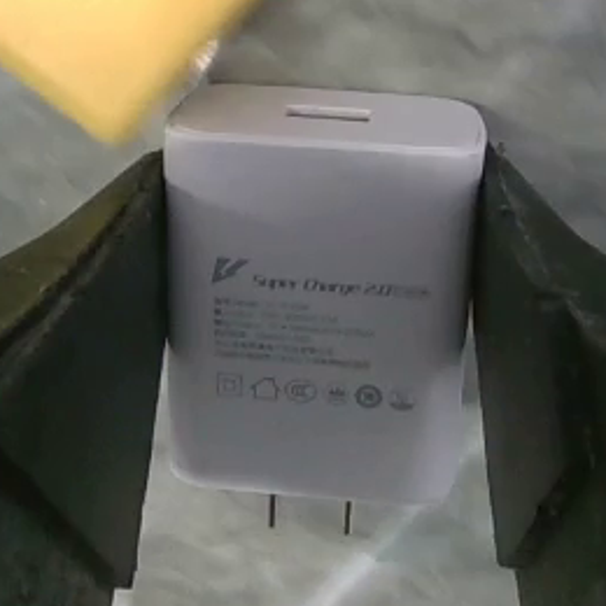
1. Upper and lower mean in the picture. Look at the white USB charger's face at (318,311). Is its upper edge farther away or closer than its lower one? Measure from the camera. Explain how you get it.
Normal (right, down, forward): (-0.09, 0.51, -0.85)
Result: closer
